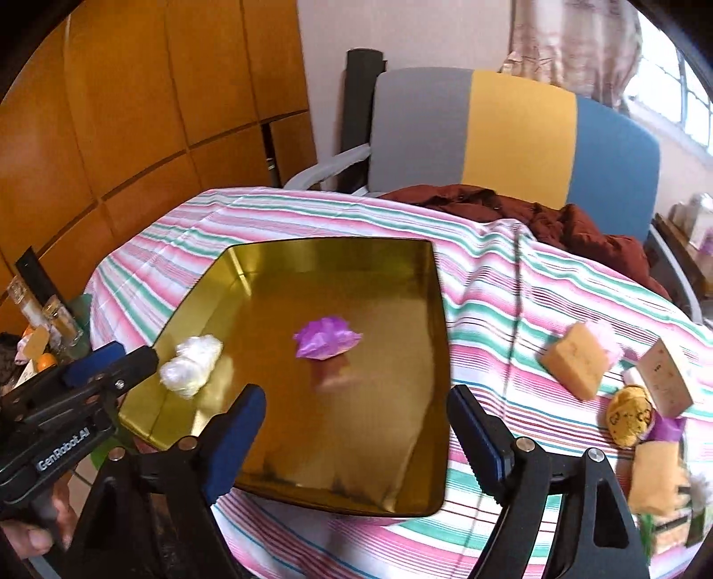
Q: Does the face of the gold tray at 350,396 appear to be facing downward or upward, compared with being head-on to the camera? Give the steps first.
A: Normal (right, down, forward): (-0.10, -0.74, -0.66)
Result: up
